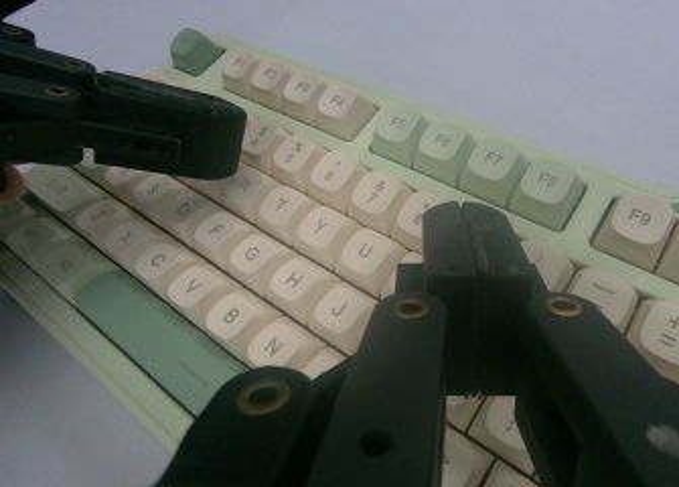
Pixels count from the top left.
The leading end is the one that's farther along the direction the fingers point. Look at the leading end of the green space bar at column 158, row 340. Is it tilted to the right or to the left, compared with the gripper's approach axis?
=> left
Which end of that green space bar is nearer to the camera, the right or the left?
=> right
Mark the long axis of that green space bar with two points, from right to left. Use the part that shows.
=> column 221, row 395 and column 91, row 281
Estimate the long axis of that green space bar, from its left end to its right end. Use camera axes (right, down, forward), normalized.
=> x=0.73, y=0.41, z=-0.55
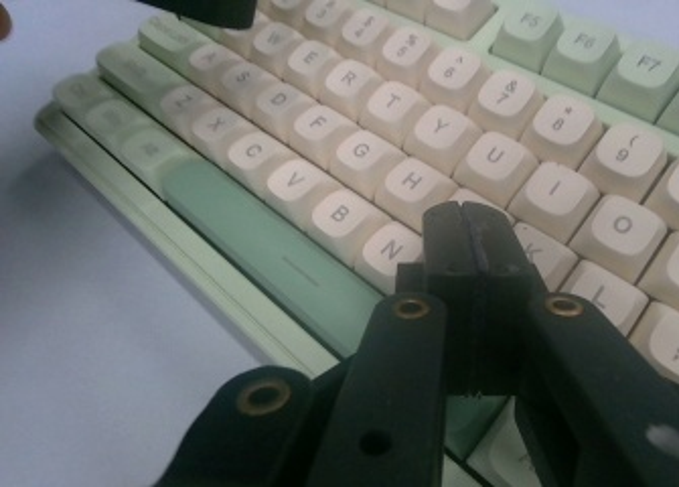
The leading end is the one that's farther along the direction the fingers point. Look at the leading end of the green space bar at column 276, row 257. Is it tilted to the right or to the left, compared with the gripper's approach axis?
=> left
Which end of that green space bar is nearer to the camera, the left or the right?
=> right
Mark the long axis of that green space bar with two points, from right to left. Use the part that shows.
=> column 367, row 335 and column 174, row 169
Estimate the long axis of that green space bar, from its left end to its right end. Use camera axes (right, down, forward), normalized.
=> x=0.67, y=0.53, z=-0.52
